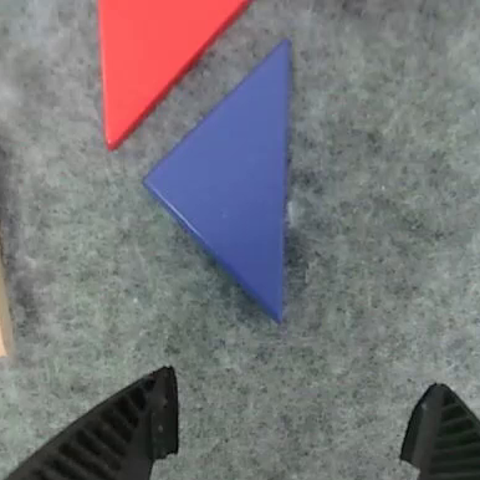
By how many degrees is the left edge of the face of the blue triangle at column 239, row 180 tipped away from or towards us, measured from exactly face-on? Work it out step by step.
Normal (right, down, forward): x=0.14, y=0.00, z=-0.99
Result: 8° towards us.

